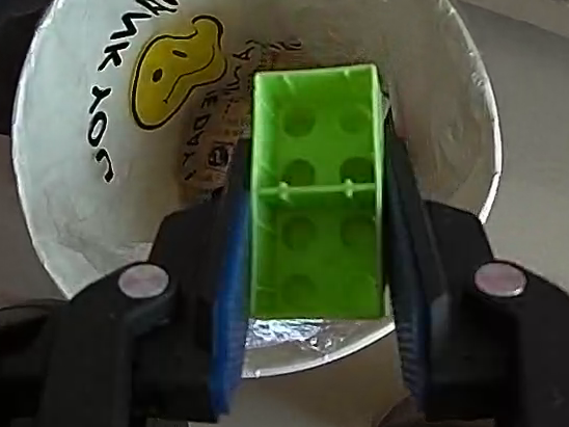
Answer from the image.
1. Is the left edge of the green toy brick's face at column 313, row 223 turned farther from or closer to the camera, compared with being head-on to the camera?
Farther
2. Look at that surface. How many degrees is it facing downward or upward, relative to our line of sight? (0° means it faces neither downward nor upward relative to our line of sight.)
Up by 8°
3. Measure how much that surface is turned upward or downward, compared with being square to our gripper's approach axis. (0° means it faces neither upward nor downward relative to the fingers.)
Up by 42°
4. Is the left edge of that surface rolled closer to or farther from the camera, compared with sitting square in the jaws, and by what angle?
Farther by 10°
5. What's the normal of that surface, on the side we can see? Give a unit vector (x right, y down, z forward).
[-0.23, -0.16, -0.96]
